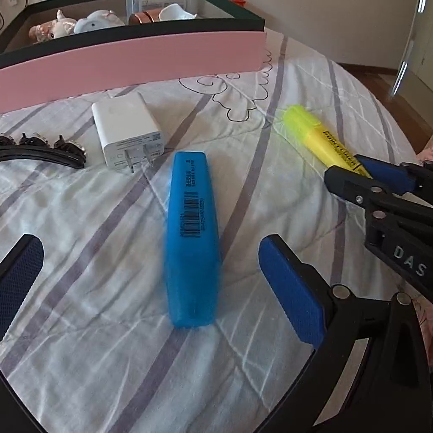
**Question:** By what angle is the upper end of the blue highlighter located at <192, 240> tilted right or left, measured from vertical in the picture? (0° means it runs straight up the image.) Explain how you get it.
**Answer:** Ends: upper <190, 150>; lower <190, 328>
Result: 0 deg

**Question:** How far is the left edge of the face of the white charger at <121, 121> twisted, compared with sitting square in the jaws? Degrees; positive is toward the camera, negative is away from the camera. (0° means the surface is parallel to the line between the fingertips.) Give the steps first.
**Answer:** Normal (right, down, forward): [0.14, -0.49, -0.86]
Line between the fingertips: [0.96, -0.02, 0.27]
Result: -5

